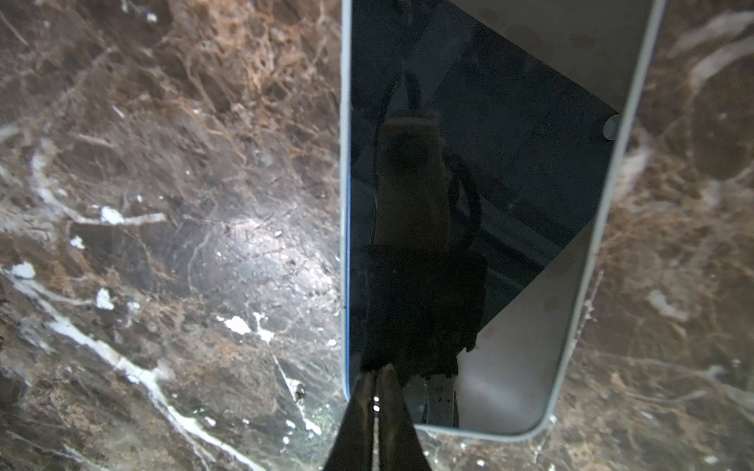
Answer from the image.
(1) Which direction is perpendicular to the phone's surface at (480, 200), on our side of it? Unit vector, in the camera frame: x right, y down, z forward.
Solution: [-0.10, 0.27, -0.96]
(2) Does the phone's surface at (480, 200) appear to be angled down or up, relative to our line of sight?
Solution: Down.
